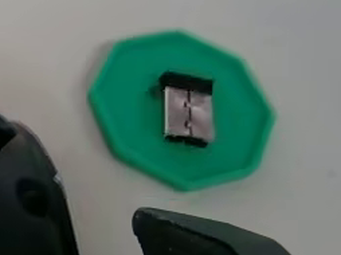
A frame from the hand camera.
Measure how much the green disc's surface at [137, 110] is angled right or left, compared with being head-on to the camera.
Right by 26 degrees.
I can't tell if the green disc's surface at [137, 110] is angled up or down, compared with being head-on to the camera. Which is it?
Up.
